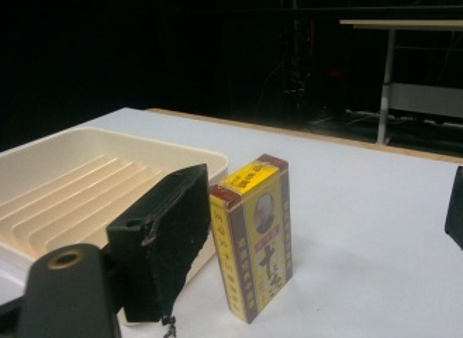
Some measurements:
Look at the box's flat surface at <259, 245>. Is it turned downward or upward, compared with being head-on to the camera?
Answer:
Downward.
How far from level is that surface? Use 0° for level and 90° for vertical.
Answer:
89°.
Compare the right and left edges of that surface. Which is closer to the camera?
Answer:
The left edge.
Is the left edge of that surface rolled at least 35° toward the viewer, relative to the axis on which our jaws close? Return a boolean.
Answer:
True
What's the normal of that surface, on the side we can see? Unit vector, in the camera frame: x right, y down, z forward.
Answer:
(0.66, 0.31, -0.69)
